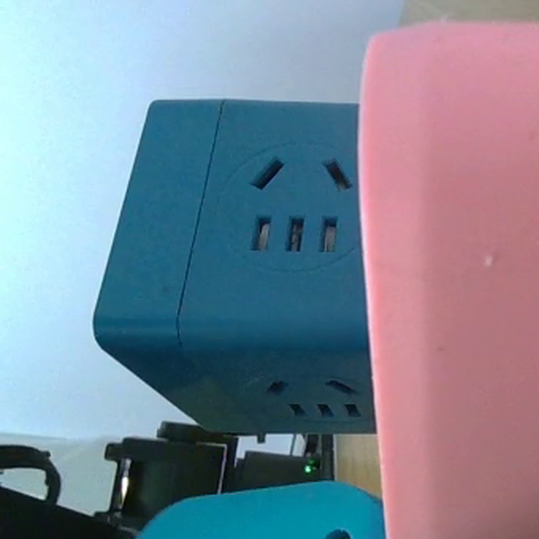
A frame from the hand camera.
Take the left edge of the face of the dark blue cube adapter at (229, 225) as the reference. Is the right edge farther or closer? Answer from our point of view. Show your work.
Normal (right, down, forward): x=-0.28, y=-0.48, z=-0.83
Result: Closer.
